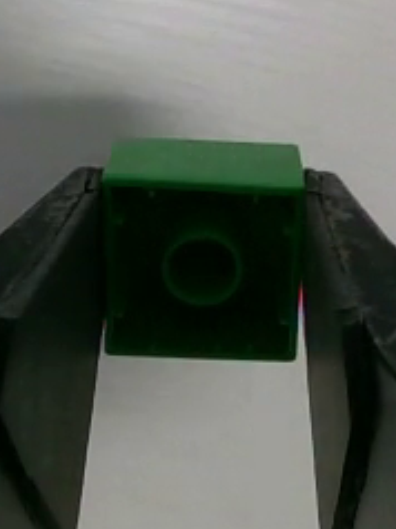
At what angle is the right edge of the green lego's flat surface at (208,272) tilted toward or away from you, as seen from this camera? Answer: 1 degree toward me
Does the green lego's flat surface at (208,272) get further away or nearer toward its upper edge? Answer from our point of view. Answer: nearer
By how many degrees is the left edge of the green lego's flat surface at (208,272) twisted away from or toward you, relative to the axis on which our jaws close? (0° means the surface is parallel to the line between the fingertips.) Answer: 1 degree toward me
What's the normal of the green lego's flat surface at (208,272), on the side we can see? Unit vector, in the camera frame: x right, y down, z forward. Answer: x=-0.03, y=0.49, z=-0.87
